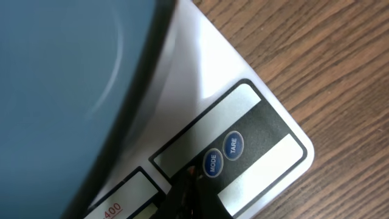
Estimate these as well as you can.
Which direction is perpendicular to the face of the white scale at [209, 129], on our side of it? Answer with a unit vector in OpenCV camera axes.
x=0.00, y=0.03, z=-1.00
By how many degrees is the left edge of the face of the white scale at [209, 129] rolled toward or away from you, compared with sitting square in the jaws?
0°.
